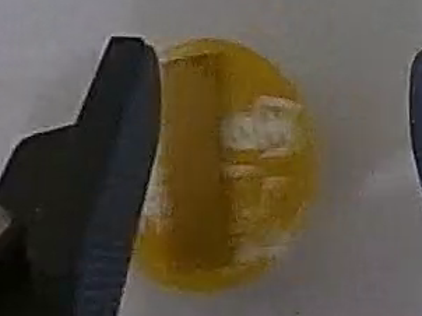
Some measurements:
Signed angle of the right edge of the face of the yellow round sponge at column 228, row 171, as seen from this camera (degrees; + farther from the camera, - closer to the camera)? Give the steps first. Normal (right, down, forward): (-0.05, -0.11, -0.99)
Result: -2
